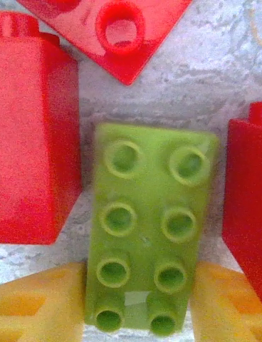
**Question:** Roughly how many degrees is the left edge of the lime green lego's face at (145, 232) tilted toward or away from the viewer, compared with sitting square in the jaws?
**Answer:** 0 deg.

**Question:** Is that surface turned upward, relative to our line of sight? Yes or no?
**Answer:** No.

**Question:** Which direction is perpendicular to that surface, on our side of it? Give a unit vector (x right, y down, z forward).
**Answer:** (-0.03, 0.29, -0.96)

